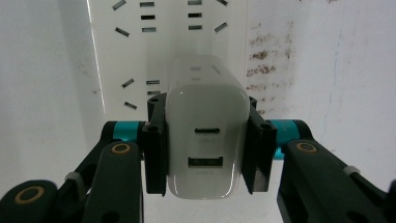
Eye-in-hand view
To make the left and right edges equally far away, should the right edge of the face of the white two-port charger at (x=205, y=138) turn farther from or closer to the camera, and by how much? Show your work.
Normal (right, down, forward): x=0.13, y=0.38, z=-0.92
Result: turn it closer to the camera by 10°

